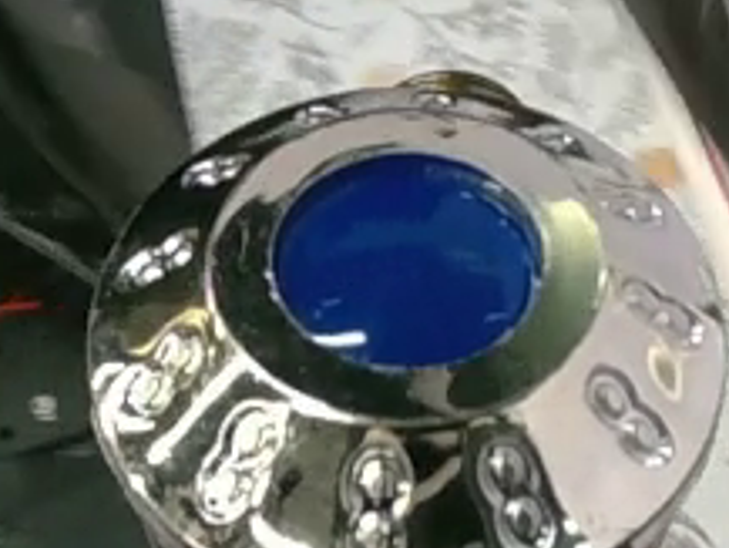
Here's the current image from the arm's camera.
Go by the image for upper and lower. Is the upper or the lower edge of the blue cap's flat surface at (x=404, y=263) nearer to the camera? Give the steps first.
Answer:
Normal (right, down, forward): (-0.16, -0.69, -0.70)
Result: Lower.
